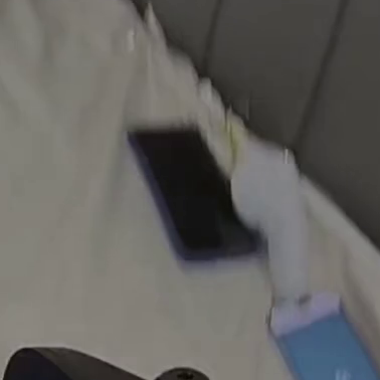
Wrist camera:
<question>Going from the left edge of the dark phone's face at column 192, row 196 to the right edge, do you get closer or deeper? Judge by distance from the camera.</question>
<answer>deeper</answer>
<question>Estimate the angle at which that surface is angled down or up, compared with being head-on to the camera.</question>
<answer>47° up</answer>
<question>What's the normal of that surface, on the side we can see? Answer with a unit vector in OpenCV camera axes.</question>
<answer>[0.32, -0.70, -0.63]</answer>
